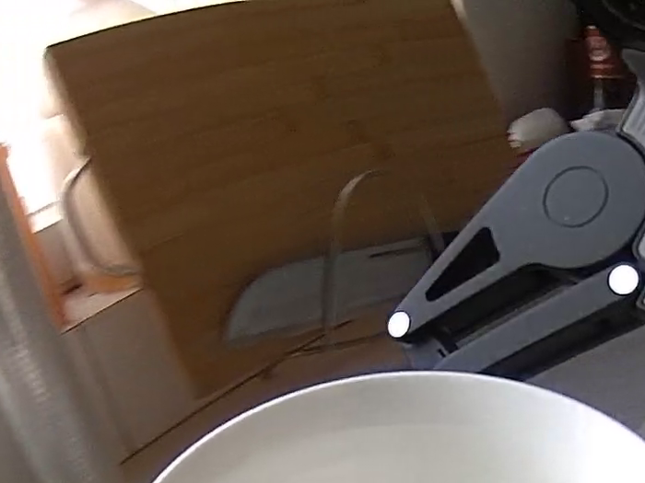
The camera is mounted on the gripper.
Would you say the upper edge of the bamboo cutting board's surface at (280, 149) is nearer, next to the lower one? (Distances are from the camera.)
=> no
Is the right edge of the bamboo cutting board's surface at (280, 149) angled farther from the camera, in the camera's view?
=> yes
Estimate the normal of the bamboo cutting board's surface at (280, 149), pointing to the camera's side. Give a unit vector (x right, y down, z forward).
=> x=0.54, y=-0.24, z=-0.81
